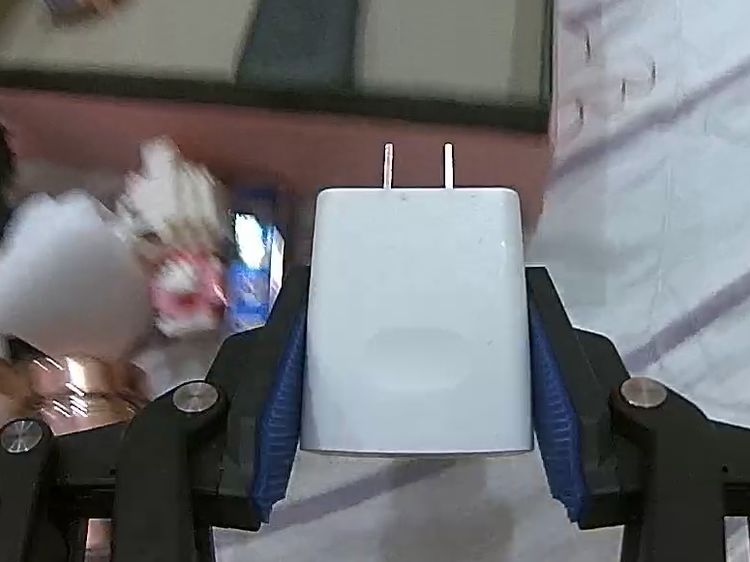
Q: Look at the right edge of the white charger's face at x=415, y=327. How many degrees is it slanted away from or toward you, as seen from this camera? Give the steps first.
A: Normal (right, down, forward): x=-0.09, y=-0.29, z=-0.95
Result: 2 deg toward me
